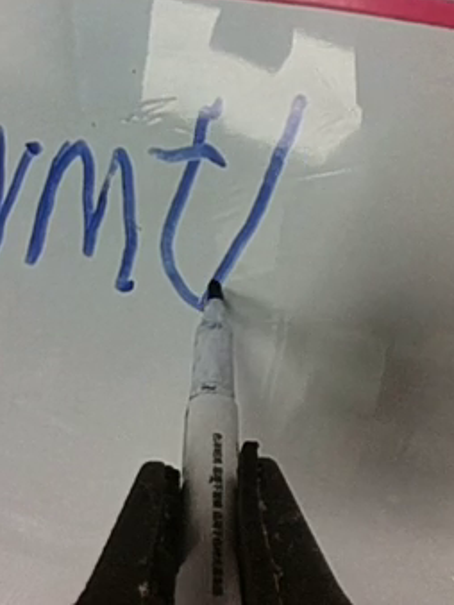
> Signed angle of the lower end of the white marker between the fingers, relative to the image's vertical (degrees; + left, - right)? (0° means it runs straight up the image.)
1
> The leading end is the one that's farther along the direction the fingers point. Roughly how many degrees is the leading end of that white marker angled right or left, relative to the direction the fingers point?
right by 2°
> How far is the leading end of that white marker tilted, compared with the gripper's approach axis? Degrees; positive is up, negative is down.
-11
